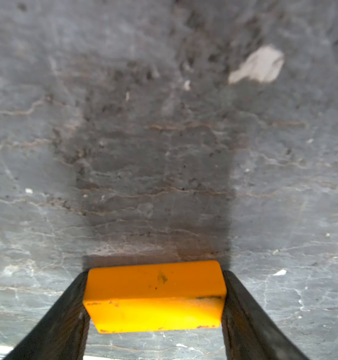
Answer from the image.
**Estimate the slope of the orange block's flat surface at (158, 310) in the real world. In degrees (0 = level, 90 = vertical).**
3 deg

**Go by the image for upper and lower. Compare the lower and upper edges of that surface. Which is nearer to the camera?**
upper

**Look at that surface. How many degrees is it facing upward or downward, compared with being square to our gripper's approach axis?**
4 deg down

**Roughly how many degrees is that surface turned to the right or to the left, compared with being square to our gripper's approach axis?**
0 deg

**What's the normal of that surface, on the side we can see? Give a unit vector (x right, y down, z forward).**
x=0.06, y=0.55, z=-0.84

